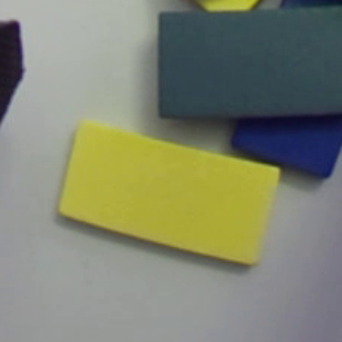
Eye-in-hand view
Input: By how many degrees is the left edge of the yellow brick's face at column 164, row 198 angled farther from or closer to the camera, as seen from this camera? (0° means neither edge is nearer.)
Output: 9° farther
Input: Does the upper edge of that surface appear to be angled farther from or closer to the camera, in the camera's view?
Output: closer
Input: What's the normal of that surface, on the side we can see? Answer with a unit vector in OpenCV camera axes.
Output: (-0.14, 0.12, -0.98)
